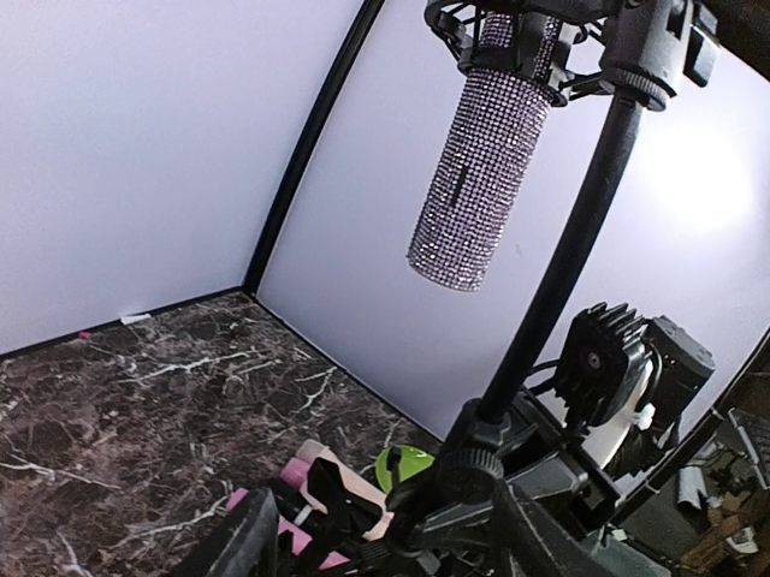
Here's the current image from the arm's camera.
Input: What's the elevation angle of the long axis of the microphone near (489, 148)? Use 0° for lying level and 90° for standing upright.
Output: 80°
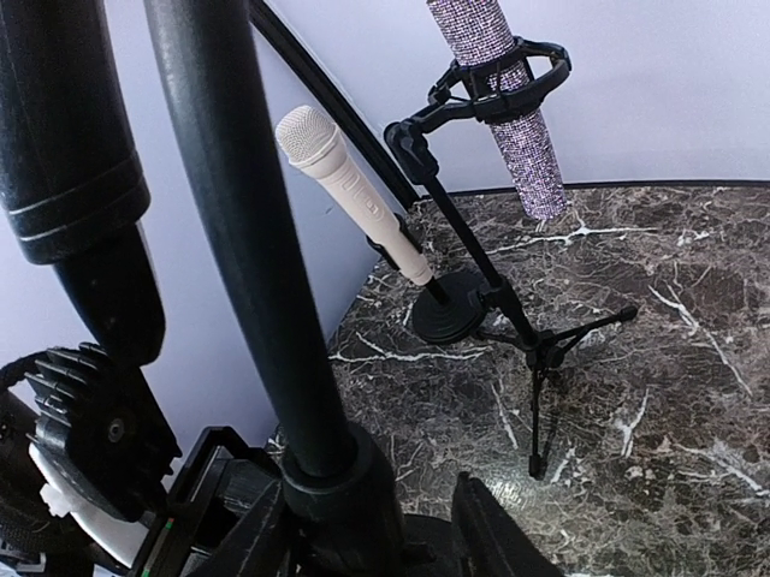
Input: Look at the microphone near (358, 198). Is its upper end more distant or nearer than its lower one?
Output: nearer
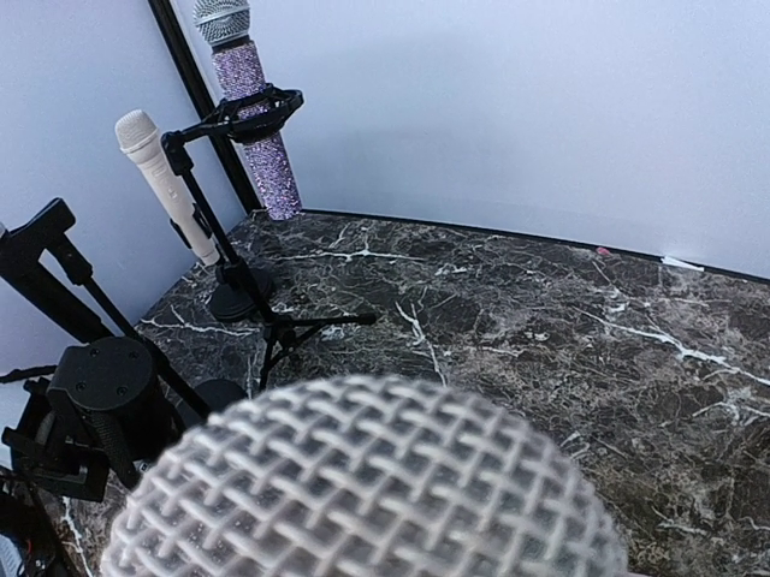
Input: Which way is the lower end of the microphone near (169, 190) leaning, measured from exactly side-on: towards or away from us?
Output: away
